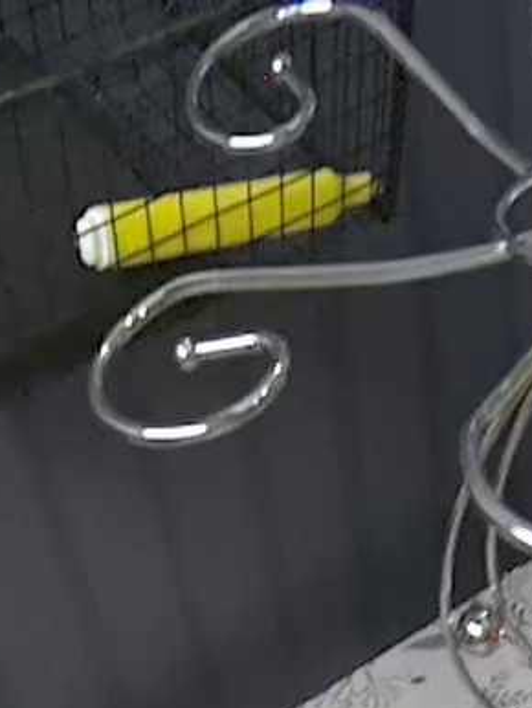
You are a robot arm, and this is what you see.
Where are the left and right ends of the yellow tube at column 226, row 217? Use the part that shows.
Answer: column 77, row 244 and column 376, row 189
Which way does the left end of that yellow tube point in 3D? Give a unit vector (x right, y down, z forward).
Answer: [-0.79, 0.17, -0.58]
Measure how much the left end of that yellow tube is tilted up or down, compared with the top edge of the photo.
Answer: down by 10°
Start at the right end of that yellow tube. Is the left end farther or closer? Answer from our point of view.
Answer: closer
